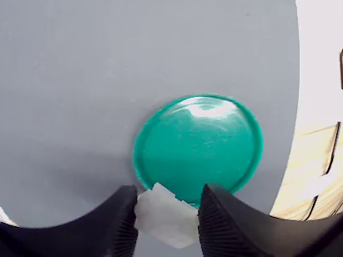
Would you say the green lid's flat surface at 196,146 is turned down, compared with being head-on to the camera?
Yes.
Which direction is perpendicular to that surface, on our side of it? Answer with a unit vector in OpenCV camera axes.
[0.02, 0.24, -0.97]
